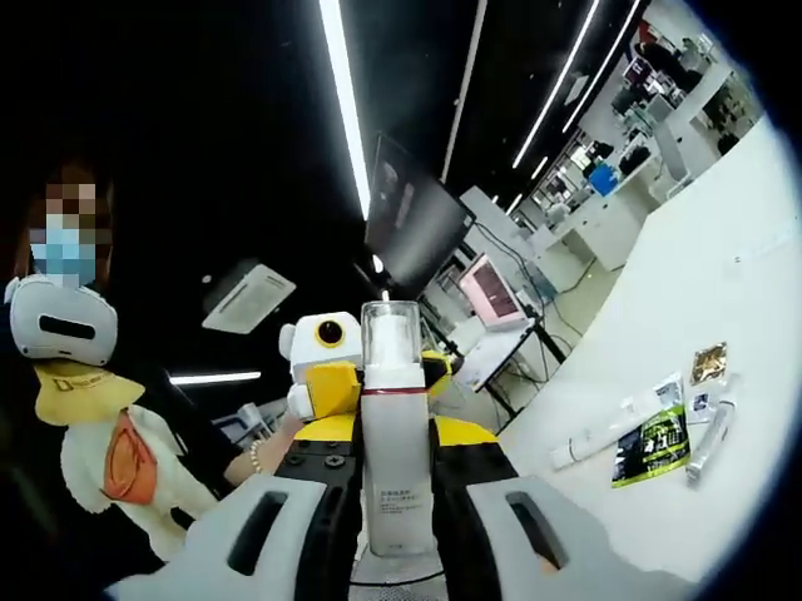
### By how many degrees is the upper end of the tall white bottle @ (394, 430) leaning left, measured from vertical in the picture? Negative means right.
3

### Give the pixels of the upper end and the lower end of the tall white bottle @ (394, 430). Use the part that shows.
(389, 301) and (400, 555)

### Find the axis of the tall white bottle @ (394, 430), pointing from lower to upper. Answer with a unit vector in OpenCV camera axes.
x=-0.05, y=-0.94, z=0.34

